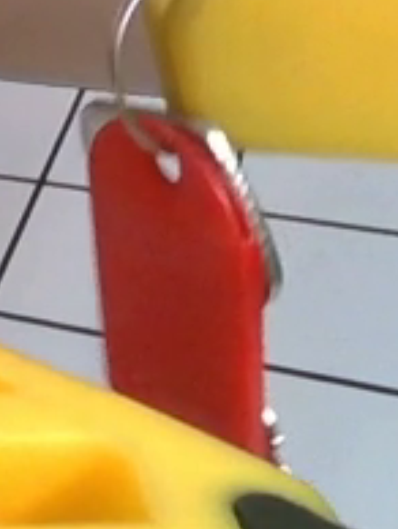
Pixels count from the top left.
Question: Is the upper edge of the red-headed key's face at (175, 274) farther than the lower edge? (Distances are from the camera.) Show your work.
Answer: Normal (right, down, forward): (-0.61, 0.40, -0.68)
Result: no

